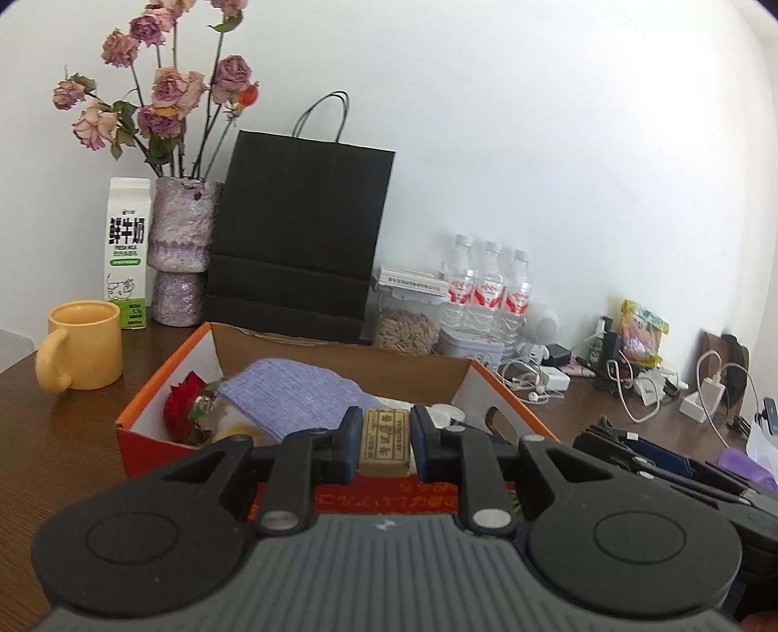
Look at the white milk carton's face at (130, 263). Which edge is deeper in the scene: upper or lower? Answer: Lower
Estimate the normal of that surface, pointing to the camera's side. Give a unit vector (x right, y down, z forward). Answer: (0.71, 0.29, -0.64)
